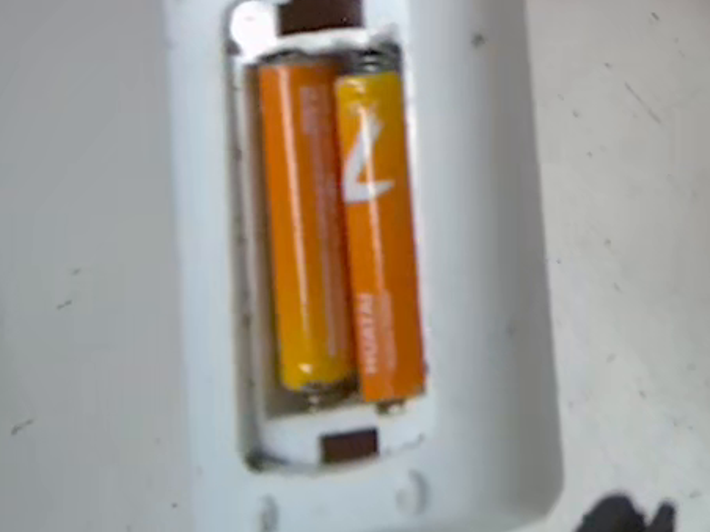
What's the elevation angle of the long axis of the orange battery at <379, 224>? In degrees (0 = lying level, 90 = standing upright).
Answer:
31 degrees
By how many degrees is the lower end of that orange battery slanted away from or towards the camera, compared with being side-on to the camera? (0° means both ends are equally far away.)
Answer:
away by 1 degree
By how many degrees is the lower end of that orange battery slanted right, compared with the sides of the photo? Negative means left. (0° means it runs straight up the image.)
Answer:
4
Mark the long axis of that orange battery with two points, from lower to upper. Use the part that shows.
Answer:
<392, 403> and <367, 54>
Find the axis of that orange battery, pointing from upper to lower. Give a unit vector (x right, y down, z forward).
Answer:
x=0.13, y=0.99, z=0.05
